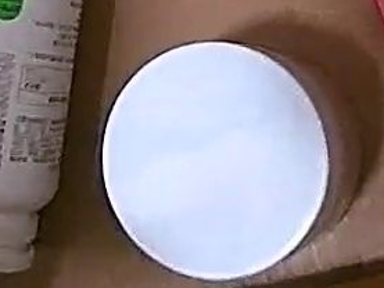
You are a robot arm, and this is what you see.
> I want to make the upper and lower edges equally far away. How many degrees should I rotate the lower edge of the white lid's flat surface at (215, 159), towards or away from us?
Turn it 4 degrees towards us.
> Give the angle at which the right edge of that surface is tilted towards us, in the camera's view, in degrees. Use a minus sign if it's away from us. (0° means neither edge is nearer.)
21
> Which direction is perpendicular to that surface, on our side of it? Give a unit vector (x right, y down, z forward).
[-0.39, 0.05, -0.92]
